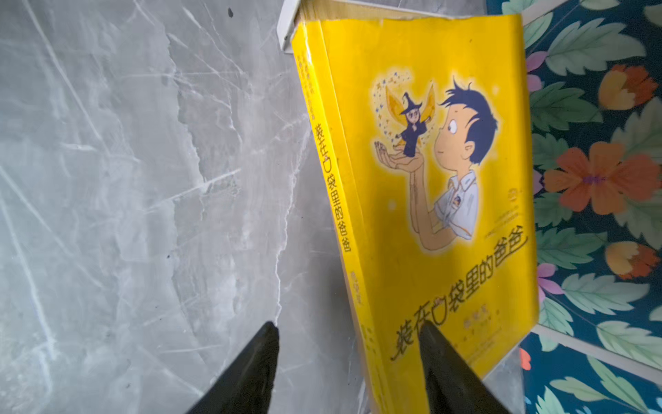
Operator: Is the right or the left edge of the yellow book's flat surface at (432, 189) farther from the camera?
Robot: The right edge.
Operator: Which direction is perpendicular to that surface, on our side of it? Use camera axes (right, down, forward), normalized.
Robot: (0.33, 0.11, -0.94)
